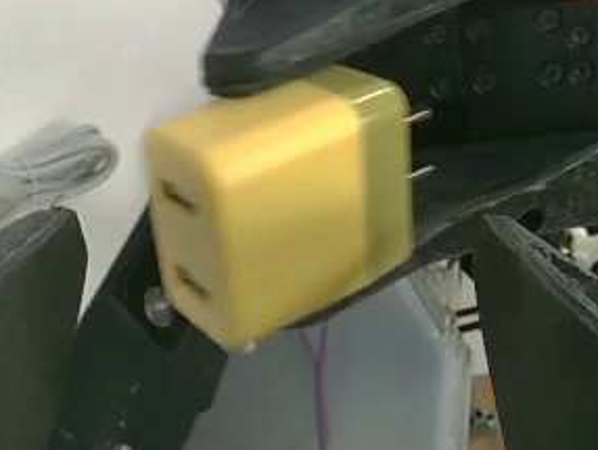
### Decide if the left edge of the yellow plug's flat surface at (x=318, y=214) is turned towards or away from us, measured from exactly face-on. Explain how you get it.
Normal (right, down, forward): x=0.61, y=0.34, z=-0.72
Result: Towards us

